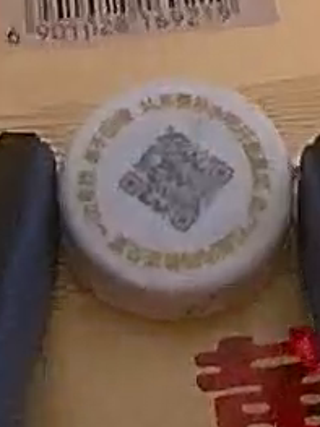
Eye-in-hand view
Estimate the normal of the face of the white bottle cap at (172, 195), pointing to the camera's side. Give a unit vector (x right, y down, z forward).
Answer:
[0.06, -0.26, -0.96]
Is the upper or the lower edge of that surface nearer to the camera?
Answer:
The lower edge
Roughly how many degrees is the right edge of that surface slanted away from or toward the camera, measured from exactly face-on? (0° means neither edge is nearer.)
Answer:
Away from the camera by 4 degrees
